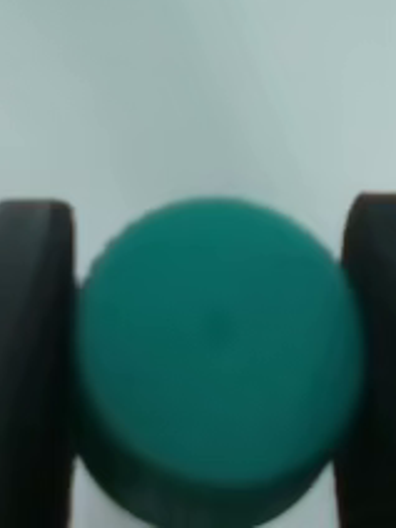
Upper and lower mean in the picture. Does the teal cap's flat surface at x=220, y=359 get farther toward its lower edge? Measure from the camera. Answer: No
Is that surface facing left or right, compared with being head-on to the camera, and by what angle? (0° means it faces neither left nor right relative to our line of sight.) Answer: 6 degrees right
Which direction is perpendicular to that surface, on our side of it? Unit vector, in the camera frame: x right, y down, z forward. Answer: x=0.08, y=-0.51, z=-0.85
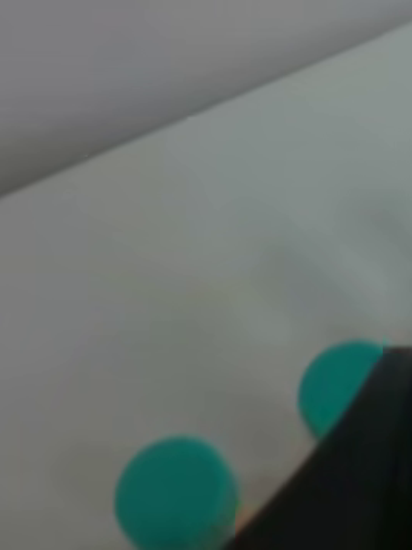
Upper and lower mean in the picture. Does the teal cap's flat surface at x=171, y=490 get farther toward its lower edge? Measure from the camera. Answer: No
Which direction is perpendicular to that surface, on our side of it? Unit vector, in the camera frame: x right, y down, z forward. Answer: x=-0.22, y=-0.44, z=-0.87
